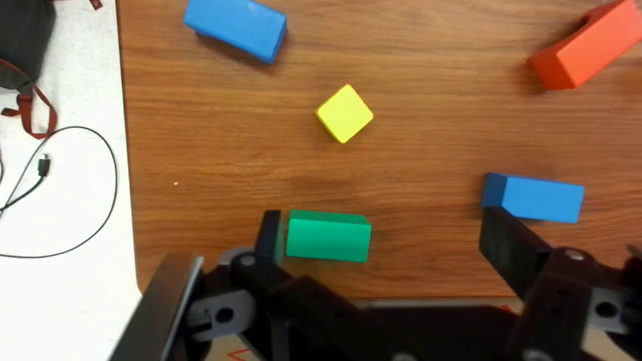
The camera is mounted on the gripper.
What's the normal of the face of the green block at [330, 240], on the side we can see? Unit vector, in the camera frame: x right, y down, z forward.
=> (0.07, 0.18, -0.98)
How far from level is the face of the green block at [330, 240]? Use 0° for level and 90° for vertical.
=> 1°
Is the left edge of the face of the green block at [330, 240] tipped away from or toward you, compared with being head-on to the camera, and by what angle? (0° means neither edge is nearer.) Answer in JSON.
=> {"direction": "toward", "degrees": 6}
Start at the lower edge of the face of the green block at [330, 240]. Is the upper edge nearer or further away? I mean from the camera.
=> Nearer
